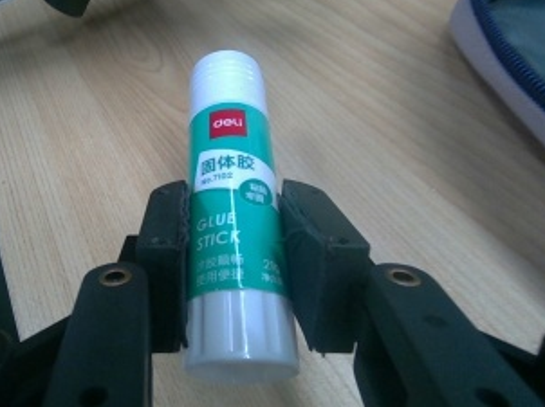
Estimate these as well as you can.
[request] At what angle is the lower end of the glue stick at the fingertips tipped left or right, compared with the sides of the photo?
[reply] right by 3°
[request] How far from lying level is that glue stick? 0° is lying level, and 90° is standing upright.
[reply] 1°
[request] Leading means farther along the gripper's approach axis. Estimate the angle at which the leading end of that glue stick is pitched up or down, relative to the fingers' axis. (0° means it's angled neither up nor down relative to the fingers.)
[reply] up by 37°
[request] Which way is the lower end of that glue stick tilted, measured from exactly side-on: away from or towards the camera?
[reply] towards
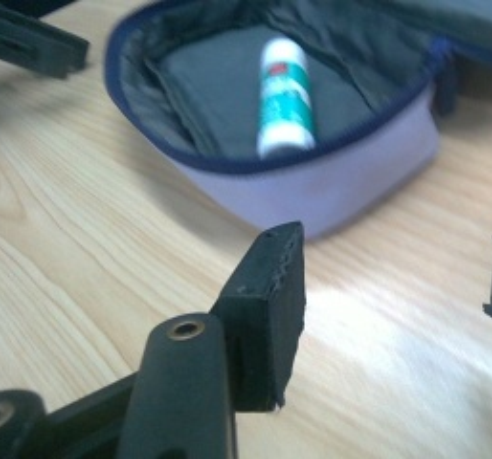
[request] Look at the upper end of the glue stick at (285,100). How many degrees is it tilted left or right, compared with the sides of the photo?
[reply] left by 3°
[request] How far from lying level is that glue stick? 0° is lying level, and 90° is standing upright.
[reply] 1°
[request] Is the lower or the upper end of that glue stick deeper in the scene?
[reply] upper
